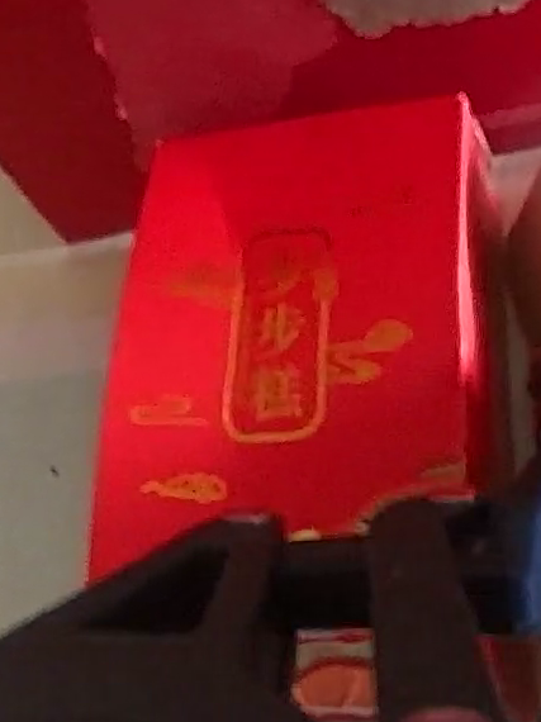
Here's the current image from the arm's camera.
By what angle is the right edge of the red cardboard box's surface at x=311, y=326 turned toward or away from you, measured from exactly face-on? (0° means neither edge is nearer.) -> toward by 24°
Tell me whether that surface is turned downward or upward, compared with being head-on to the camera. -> up
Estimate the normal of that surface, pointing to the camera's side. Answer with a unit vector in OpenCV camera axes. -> (-0.40, -0.42, -0.81)
